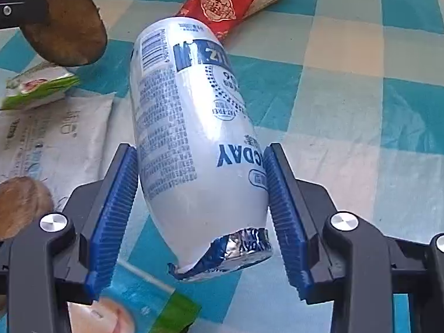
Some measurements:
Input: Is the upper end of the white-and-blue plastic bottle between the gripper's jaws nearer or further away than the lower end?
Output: Further away.
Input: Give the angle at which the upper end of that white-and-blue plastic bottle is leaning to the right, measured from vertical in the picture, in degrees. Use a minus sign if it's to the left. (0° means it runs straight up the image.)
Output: -12
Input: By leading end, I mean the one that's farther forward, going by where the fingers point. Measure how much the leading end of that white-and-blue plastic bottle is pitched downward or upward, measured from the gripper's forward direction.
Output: 39° upward.
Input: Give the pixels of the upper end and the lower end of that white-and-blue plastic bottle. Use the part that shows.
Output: (172, 17) and (226, 276)
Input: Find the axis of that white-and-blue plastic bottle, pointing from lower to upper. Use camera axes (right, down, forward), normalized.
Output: x=-0.21, y=-0.92, z=0.32
